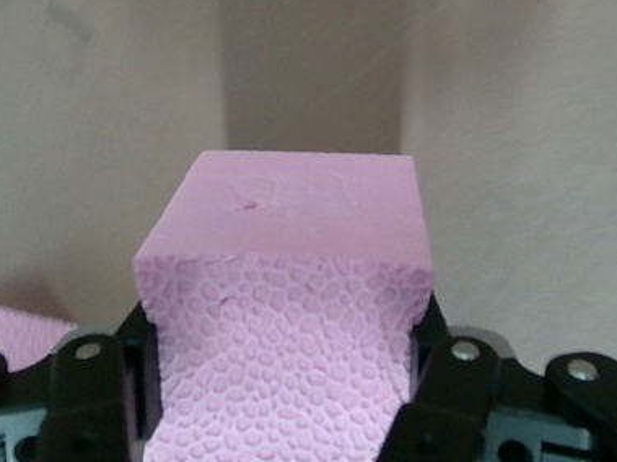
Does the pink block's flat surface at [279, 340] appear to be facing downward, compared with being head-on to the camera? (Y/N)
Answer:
Y
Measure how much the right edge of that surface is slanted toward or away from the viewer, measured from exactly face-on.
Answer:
6 degrees toward.
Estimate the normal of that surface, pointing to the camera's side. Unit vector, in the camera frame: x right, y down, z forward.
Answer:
x=-0.05, y=0.34, z=-0.94
